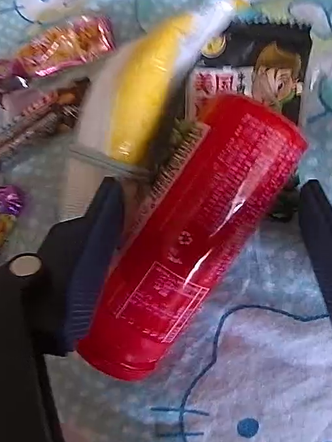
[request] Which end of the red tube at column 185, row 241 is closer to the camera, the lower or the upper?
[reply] the upper end
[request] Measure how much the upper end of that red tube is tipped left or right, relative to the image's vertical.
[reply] 30° right
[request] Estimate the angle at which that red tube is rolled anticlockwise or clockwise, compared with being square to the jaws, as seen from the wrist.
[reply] 32° clockwise
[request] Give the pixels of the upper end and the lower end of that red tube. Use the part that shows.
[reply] column 261, row 104 and column 105, row 373
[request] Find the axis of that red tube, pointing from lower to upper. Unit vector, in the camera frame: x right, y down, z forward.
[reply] (0.49, -0.86, -0.13)
